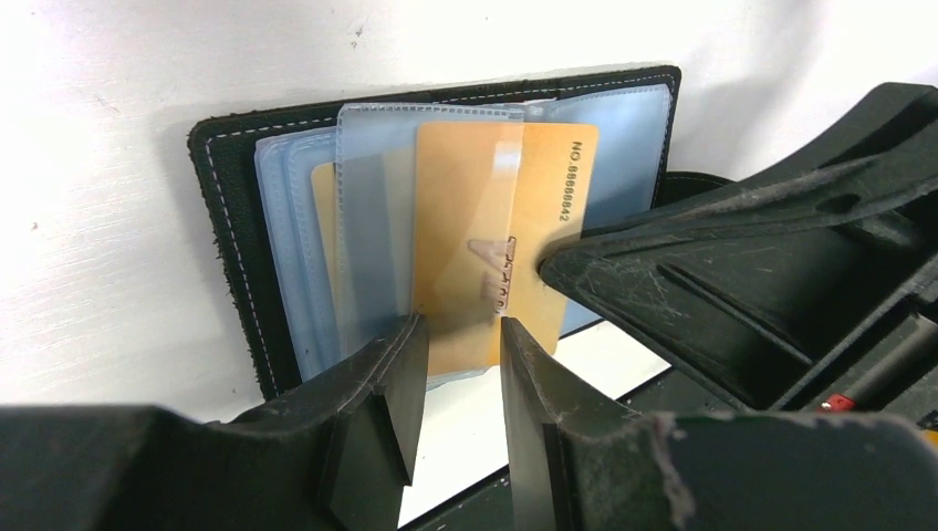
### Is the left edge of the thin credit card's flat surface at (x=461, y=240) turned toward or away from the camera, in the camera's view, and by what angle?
Toward by 25 degrees

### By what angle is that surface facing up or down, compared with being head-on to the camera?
Down by 28 degrees

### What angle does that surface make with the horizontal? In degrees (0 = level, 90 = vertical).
7 degrees

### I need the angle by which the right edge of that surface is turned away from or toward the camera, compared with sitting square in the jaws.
Away by 25 degrees

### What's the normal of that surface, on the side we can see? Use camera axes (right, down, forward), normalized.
[0.40, 0.47, -0.79]

